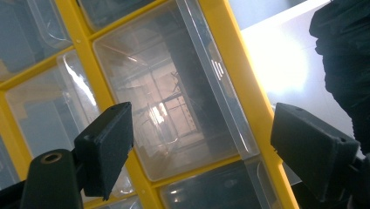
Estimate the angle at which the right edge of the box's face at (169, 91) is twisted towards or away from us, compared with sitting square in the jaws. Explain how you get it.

Normal (right, down, forward): (-0.15, 0.08, -0.99)
Line between the fingertips: (1.00, 0.01, 0.01)
Result: 9° towards

